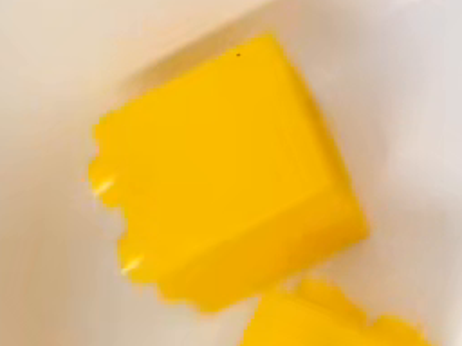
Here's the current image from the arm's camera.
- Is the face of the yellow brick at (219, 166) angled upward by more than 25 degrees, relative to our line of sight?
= No
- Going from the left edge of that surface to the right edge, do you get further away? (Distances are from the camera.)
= No
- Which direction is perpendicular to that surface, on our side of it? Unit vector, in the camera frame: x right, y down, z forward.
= [-0.32, -0.21, -0.92]
